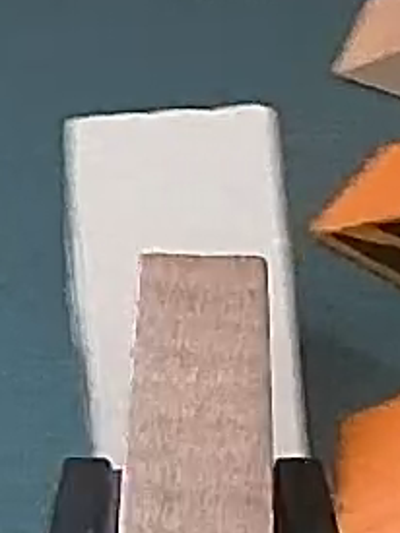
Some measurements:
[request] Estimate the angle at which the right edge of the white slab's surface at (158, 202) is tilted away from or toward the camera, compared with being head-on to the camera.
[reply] Away from the camera by 5°
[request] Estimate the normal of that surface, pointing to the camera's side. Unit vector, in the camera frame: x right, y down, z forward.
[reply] [0.12, 0.02, -0.99]
